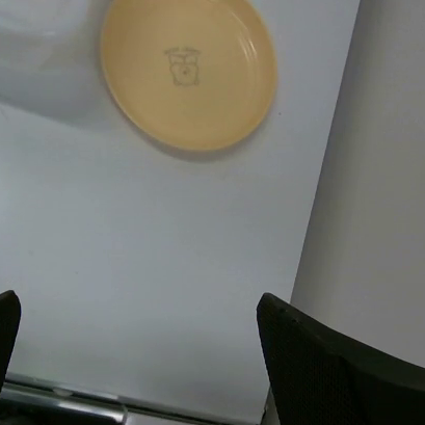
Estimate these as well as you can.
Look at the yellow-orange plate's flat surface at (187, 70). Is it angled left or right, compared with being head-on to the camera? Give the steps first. Normal (right, down, forward): (0.39, -0.10, -0.92)
Result: Right.
